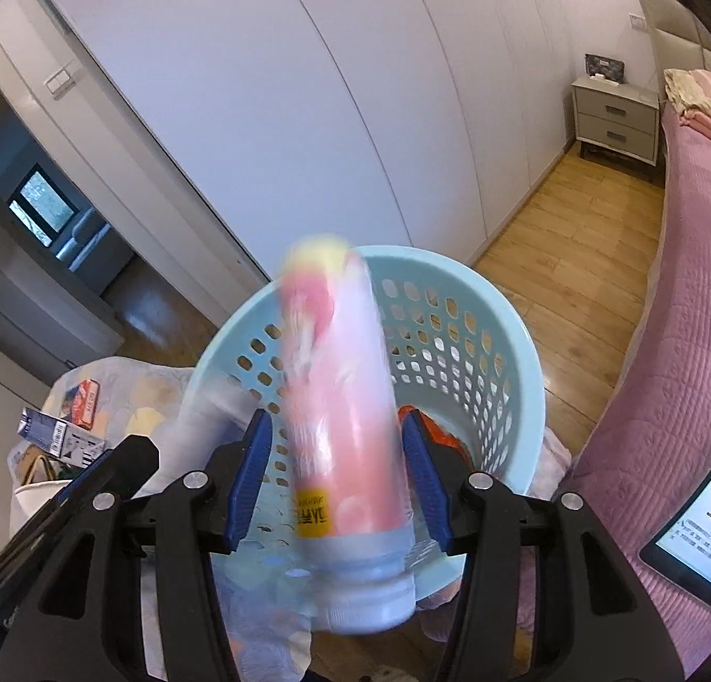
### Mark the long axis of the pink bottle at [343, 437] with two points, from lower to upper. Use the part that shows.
[371, 632] and [317, 238]

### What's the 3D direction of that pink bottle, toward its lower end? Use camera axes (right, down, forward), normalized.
x=0.15, y=0.90, z=-0.41

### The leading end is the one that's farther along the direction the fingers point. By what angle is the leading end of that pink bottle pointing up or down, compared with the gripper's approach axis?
51 deg up

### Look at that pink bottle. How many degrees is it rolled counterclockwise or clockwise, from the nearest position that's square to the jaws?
10 deg counterclockwise

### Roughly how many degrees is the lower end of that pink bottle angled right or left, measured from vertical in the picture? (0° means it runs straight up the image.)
8 deg right

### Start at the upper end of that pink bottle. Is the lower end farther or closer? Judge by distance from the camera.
closer

